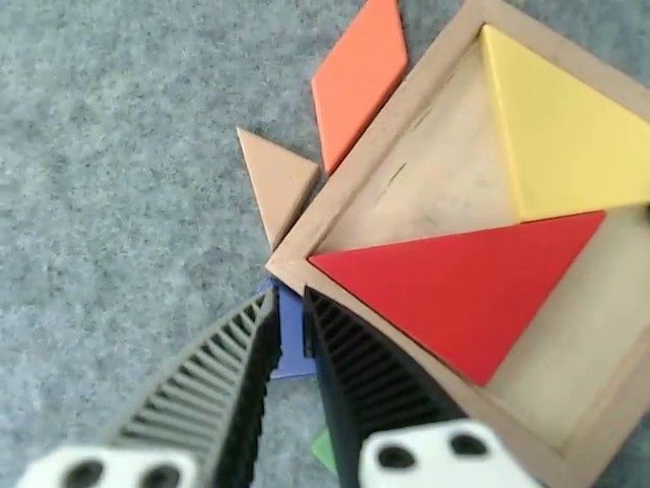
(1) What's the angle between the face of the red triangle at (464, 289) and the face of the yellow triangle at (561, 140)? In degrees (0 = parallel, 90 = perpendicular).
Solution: 3 degrees.
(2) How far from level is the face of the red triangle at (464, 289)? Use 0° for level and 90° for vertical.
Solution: 1 degree.
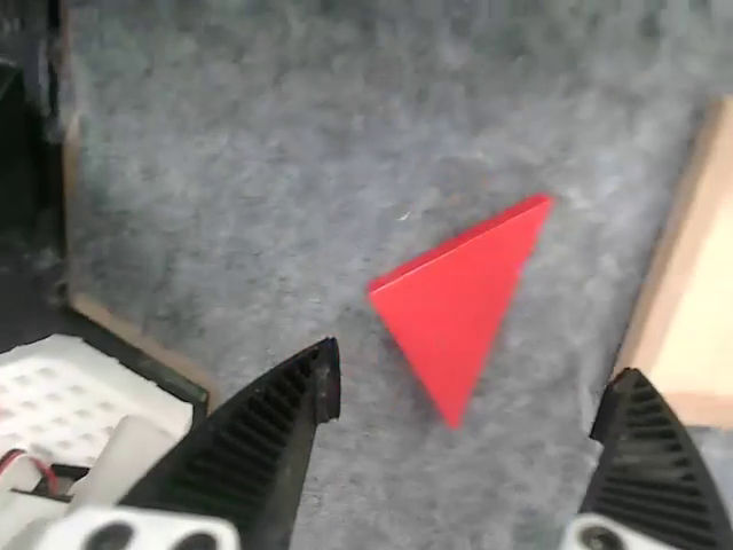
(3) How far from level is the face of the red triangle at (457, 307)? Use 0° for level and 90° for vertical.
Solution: 3 degrees.
